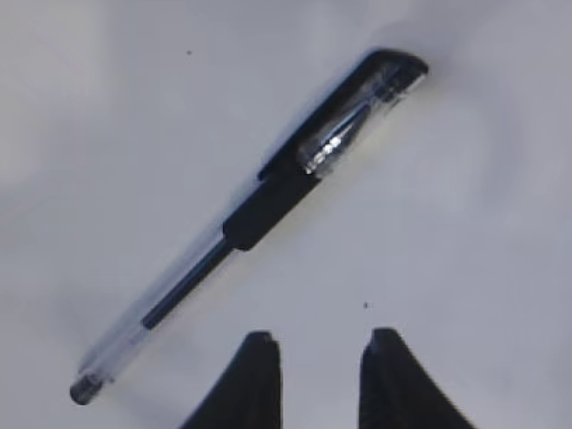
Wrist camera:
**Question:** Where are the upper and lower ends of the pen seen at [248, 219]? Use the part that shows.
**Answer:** [412, 50] and [73, 399]

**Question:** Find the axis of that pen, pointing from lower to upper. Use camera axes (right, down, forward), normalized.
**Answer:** [0.60, -0.60, -0.53]

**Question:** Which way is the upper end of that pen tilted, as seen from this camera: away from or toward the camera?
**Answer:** toward

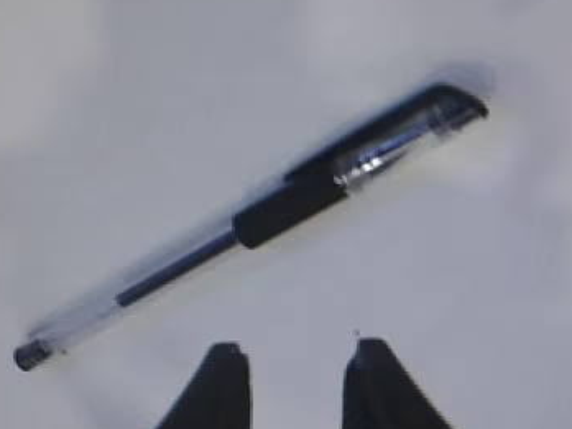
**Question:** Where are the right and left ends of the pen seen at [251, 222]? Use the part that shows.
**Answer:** [475, 89] and [16, 363]

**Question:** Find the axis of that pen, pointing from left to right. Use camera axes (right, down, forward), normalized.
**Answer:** [0.77, -0.45, -0.46]

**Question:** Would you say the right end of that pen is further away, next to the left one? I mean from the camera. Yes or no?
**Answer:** no

